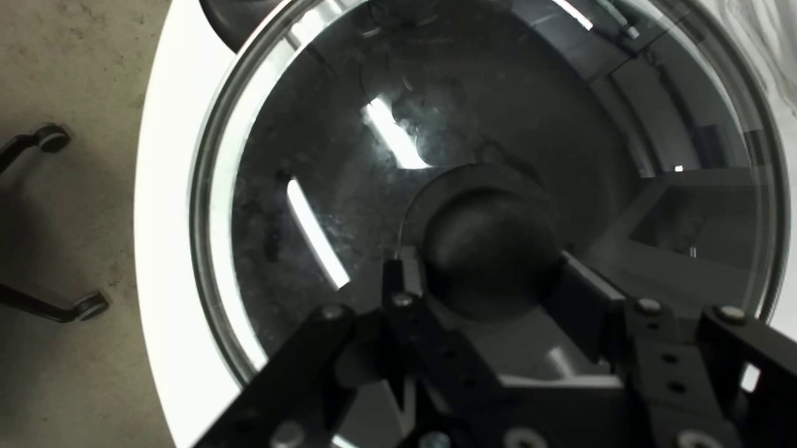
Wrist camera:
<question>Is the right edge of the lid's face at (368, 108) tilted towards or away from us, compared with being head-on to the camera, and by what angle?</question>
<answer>Towards by 5°.</answer>
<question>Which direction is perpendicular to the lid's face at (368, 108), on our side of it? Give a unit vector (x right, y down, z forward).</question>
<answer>(-0.03, 0.05, -1.00)</answer>
